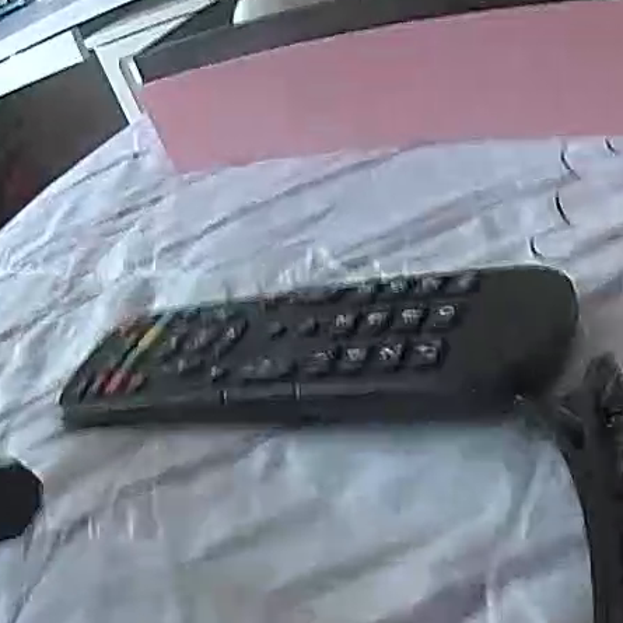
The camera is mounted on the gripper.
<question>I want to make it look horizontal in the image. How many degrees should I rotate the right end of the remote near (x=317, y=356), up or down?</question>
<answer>turn it 5° down</answer>
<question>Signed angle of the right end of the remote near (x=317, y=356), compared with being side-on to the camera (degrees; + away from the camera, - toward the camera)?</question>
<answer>-38</answer>
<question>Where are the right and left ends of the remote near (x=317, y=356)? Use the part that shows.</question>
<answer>(x=580, y=339) and (x=59, y=383)</answer>
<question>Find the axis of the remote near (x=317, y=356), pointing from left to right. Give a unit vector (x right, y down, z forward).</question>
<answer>[0.82, -0.08, -0.56]</answer>
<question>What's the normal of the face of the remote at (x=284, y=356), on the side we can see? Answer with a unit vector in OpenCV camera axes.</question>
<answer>[-0.43, -0.77, -0.48]</answer>
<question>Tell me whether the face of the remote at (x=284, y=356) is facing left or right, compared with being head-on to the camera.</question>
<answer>left</answer>
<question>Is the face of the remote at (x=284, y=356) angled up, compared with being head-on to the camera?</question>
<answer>yes</answer>
